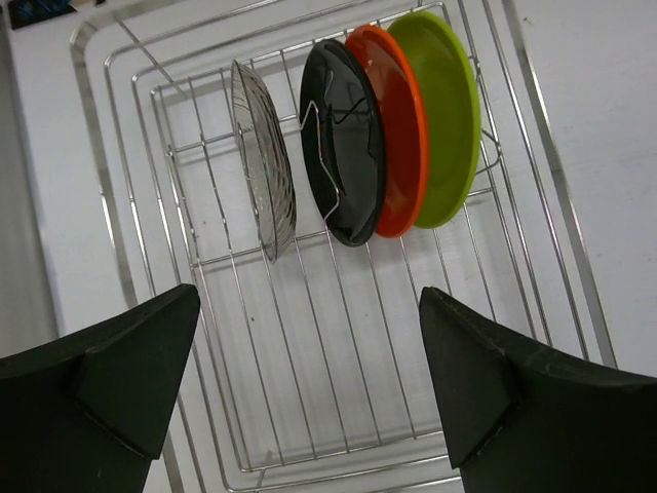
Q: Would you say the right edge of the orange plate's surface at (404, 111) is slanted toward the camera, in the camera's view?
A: yes
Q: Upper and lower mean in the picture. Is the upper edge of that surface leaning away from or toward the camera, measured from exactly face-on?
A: toward the camera
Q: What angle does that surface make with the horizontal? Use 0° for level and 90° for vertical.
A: 69°
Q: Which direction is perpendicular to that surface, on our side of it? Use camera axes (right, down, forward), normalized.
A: (-0.94, 0.19, -0.28)
